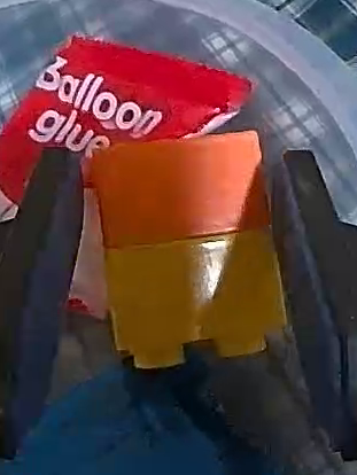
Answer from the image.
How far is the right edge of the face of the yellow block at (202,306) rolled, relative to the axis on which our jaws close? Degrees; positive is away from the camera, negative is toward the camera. -2
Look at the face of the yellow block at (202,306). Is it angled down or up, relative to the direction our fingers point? Up
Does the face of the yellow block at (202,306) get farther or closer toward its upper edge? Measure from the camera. Closer
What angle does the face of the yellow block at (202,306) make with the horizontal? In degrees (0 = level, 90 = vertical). 44 degrees
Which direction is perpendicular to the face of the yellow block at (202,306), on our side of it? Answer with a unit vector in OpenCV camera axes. [-0.01, 0.19, -0.98]
